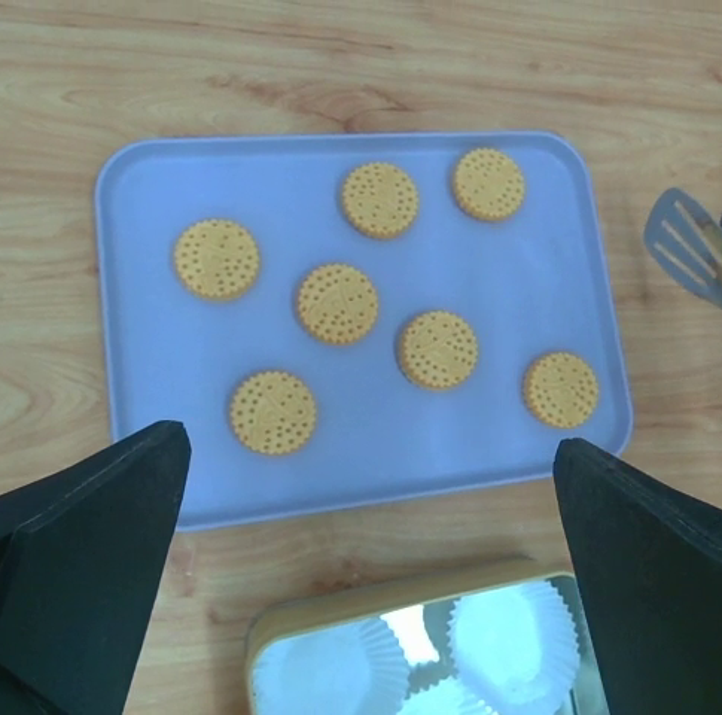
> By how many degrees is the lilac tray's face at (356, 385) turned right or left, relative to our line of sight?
Right by 10 degrees.
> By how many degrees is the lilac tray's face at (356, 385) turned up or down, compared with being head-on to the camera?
Up by 7 degrees.
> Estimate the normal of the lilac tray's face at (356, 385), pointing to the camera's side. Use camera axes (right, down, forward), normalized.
[0.18, -0.17, -0.97]
